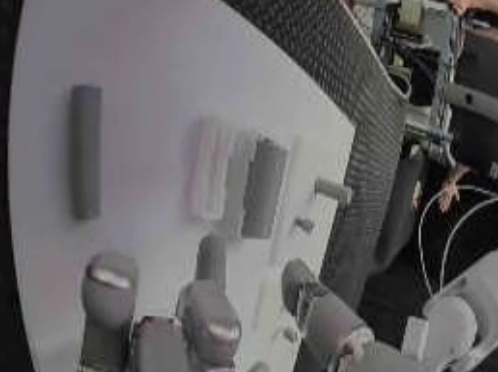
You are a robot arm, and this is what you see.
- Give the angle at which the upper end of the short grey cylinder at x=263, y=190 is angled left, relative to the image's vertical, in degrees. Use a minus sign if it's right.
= -11
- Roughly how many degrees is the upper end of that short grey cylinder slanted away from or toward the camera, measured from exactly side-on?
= Toward the camera by 5°
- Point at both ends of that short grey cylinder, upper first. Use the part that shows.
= x=273, y=141 and x=254, y=238
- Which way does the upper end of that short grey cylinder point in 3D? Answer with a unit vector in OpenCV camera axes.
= x=0.22, y=-0.97, z=-0.08
